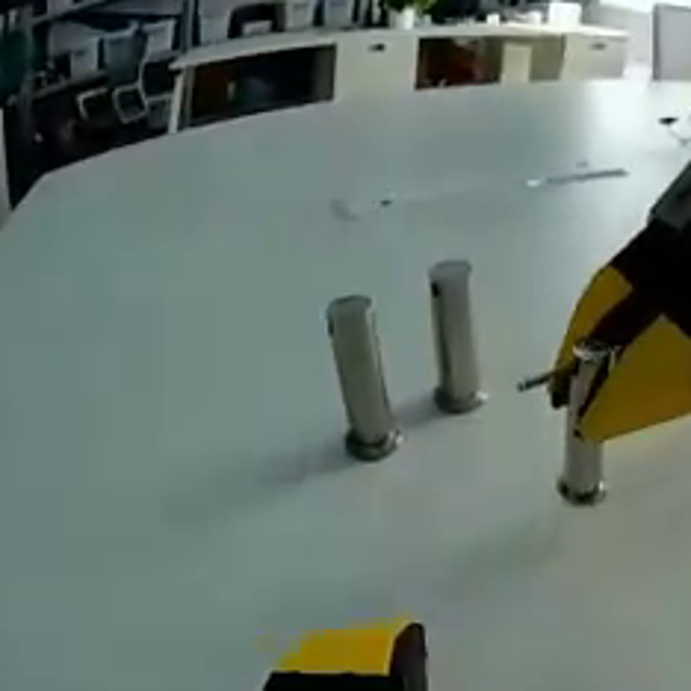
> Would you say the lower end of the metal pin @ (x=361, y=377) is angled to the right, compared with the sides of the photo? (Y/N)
Y
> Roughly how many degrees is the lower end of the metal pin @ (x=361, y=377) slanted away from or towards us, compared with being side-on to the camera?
32 degrees away
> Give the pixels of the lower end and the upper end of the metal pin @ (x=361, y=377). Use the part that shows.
(x=380, y=458) and (x=346, y=296)
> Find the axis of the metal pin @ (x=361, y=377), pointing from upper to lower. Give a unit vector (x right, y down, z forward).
(0.18, 0.86, 0.48)
